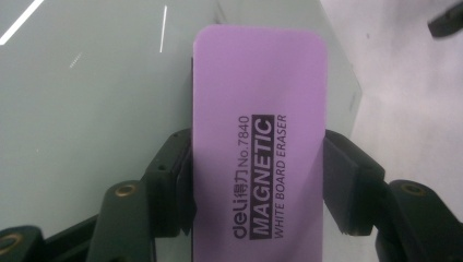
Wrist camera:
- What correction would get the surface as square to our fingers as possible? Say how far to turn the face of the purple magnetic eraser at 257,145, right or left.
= Turn it 5° left.
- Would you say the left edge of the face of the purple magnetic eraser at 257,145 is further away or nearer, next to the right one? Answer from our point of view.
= Nearer.
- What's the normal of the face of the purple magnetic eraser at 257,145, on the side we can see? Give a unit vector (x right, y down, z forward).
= x=0.08, y=-0.03, z=-1.00
